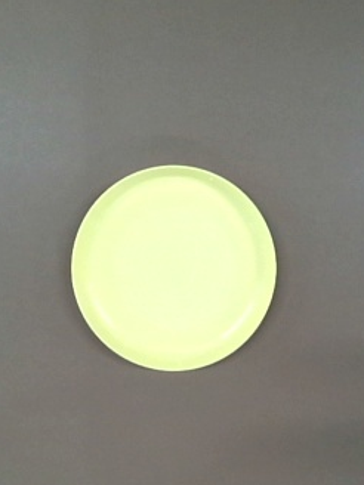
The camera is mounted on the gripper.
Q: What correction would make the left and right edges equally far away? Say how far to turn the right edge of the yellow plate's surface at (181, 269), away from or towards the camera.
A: Turn it away from the camera by 1°
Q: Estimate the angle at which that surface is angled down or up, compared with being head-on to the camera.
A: Down by 3°
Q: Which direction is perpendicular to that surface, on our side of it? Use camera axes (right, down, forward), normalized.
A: (-0.01, 0.01, -1.00)
